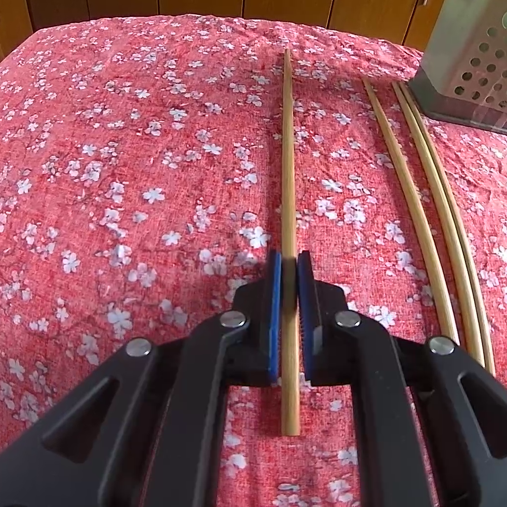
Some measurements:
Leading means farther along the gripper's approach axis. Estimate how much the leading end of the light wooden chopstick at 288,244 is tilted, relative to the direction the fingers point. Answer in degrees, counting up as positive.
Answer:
36
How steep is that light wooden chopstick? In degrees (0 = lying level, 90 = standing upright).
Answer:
0 deg.
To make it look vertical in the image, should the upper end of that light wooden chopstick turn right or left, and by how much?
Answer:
Turn it 1 deg right.
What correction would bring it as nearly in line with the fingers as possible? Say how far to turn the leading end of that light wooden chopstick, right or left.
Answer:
0 deg.
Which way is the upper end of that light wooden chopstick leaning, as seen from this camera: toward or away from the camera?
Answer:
Away.
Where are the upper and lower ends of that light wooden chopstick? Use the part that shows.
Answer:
286,49 and 290,436
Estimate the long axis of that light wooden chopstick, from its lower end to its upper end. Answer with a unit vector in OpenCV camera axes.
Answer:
[0.05, -0.90, 0.44]
